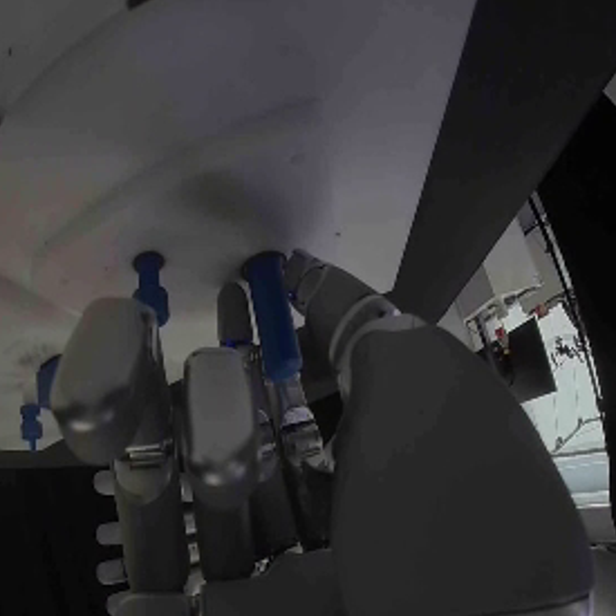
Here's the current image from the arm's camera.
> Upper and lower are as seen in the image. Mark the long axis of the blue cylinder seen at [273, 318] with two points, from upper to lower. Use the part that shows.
[260, 255] and [287, 380]
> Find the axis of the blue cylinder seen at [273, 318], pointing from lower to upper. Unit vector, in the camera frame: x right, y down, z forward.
(-0.28, -0.92, 0.27)
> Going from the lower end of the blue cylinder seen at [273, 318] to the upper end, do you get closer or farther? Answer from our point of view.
farther
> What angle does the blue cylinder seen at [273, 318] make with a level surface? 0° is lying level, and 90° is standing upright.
83 degrees
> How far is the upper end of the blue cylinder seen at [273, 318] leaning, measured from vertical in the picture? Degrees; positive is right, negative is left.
-12
